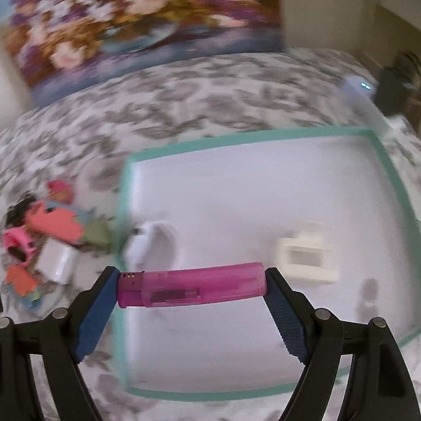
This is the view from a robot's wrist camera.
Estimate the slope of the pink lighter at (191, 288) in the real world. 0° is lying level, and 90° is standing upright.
10°

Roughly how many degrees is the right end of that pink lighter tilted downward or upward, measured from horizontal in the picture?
Up by 5°

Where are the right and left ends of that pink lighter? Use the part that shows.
(266, 277) and (116, 292)

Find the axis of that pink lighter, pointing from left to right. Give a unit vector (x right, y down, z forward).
[0.99, -0.10, 0.11]

